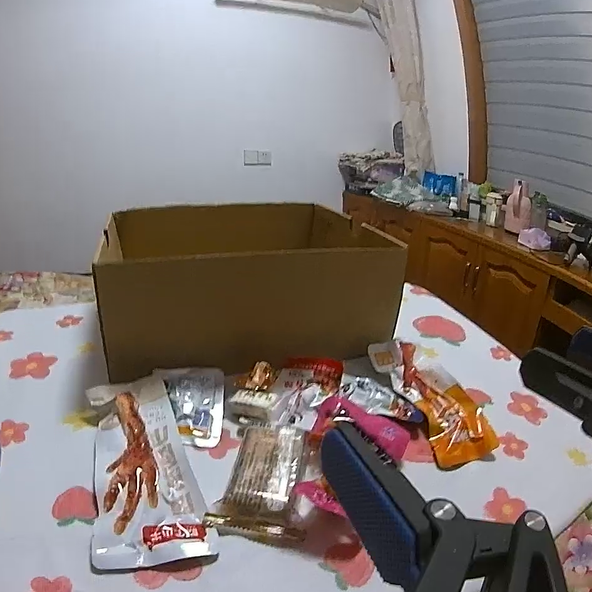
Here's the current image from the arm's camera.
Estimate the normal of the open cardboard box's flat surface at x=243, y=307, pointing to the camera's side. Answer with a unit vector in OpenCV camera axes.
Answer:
(0.37, 0.43, -0.82)
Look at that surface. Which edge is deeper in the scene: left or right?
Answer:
the right edge
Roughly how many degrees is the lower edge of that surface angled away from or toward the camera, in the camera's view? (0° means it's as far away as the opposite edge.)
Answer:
away from the camera by 28°
